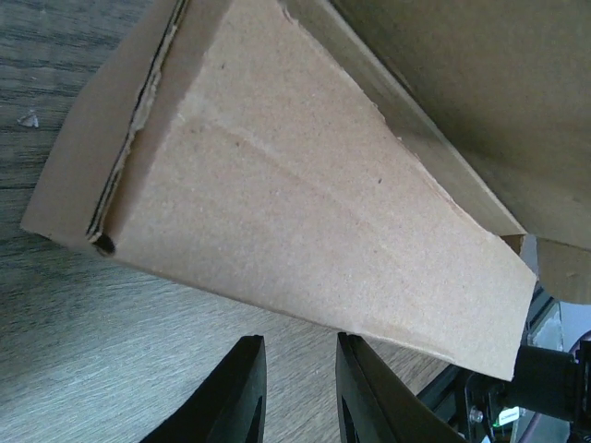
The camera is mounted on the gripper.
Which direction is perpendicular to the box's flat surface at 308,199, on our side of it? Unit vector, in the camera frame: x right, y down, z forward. [0.64, 0.09, -0.77]
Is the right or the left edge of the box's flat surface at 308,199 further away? the right edge
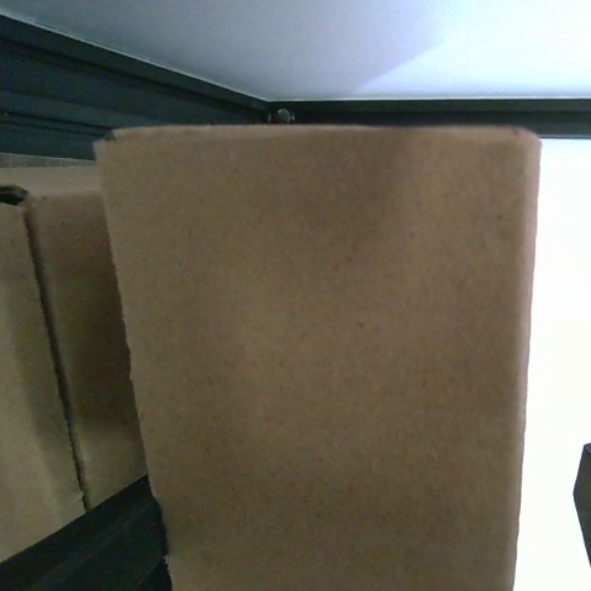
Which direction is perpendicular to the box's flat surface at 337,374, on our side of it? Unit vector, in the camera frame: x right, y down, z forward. [-0.26, 0.27, -0.93]
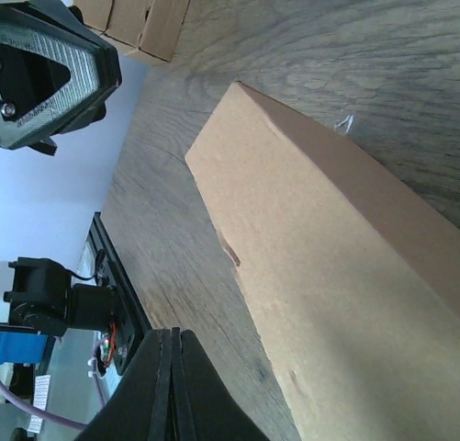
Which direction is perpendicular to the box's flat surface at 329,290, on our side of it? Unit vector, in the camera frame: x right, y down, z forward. [-0.81, -0.18, -0.56]
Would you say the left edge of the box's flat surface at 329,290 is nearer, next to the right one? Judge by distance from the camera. no
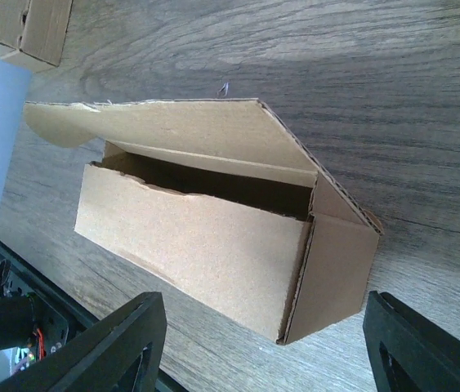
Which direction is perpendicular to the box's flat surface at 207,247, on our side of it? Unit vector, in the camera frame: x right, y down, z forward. [-0.64, -0.11, -0.76]
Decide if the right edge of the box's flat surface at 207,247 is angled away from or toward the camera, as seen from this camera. toward the camera
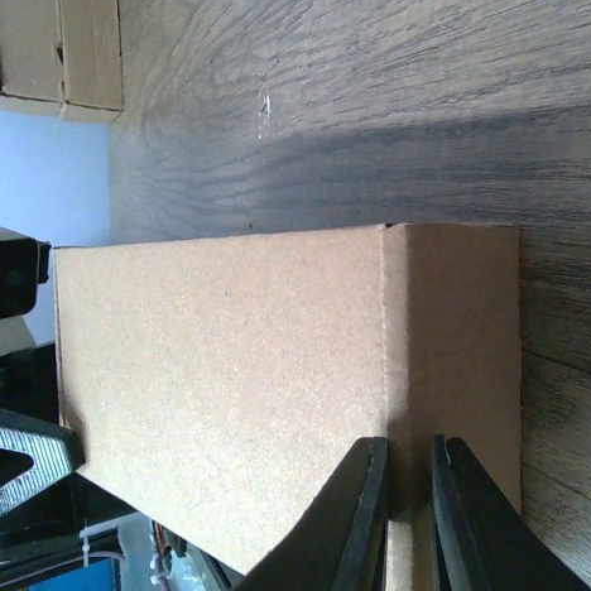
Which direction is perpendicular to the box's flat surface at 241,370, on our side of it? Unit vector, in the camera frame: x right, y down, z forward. [-0.78, 0.05, -0.62]
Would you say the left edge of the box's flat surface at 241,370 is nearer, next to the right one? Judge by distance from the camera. no
